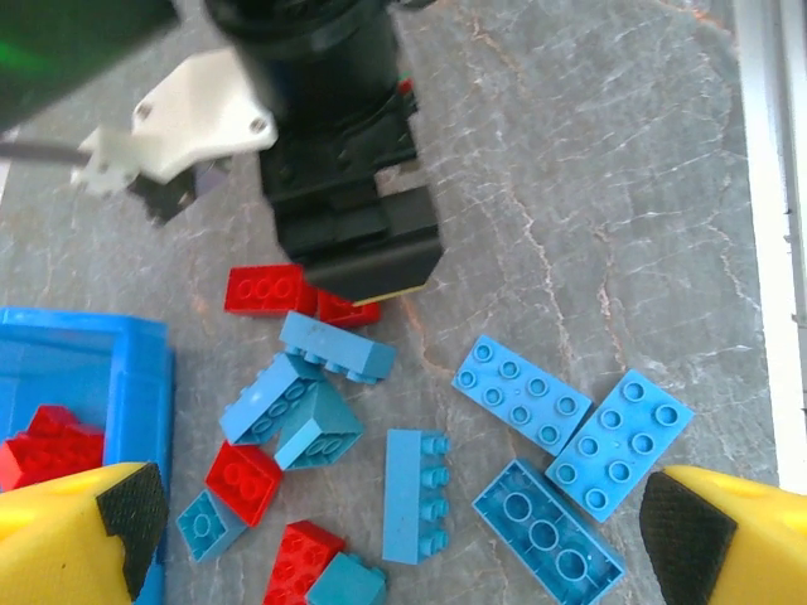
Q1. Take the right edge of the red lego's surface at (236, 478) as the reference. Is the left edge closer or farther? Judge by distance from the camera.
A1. Farther.

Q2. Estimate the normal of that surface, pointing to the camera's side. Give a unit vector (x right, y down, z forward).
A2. [-0.34, -0.25, -0.91]

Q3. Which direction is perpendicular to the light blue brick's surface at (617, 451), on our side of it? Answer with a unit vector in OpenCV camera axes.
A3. [-0.43, -0.23, -0.87]

